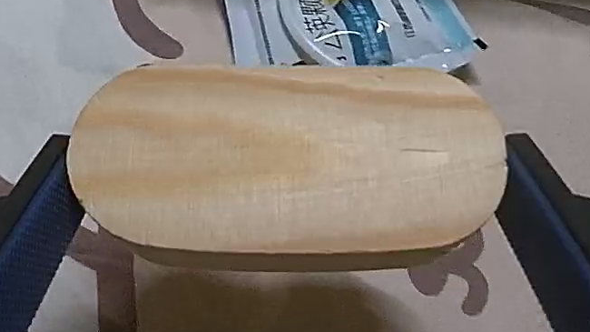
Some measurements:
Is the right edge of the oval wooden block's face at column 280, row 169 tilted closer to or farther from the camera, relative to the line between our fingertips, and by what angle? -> Closer to the camera by 1°.
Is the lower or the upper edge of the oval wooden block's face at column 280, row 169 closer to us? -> The lower edge.
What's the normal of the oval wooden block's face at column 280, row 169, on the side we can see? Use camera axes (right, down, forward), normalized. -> [0.01, -0.30, -0.95]
